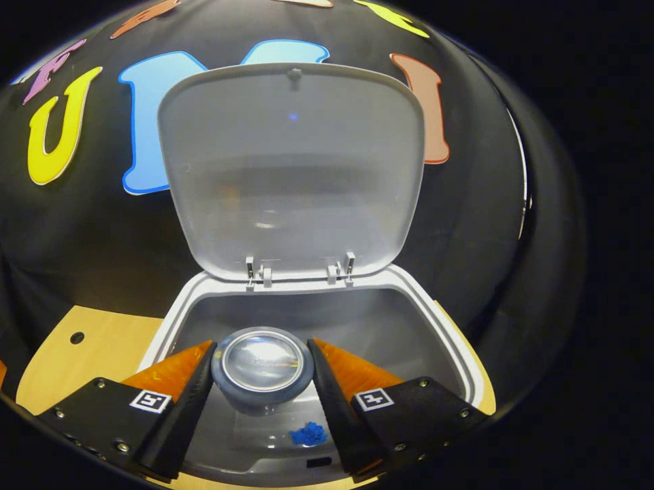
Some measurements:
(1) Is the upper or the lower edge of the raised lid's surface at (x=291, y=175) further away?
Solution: lower
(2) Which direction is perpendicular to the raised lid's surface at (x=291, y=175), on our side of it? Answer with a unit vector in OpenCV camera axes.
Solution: [0.18, 0.55, -0.81]
